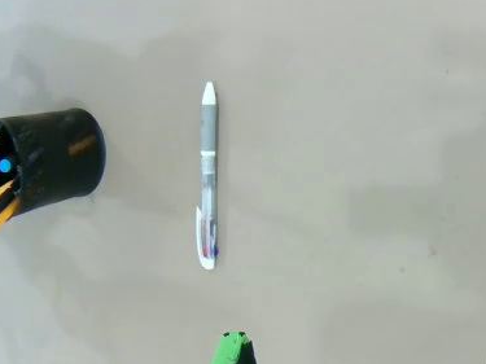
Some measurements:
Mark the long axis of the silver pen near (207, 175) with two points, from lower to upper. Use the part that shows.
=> (207, 268) and (211, 82)
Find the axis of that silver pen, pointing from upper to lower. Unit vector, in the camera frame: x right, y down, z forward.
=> (-0.03, 0.98, 0.19)
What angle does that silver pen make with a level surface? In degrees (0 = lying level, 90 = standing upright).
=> 1 degree
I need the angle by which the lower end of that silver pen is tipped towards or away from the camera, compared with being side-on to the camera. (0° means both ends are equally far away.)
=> away by 11 degrees
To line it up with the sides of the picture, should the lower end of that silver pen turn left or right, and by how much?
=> turn it right by 1 degree
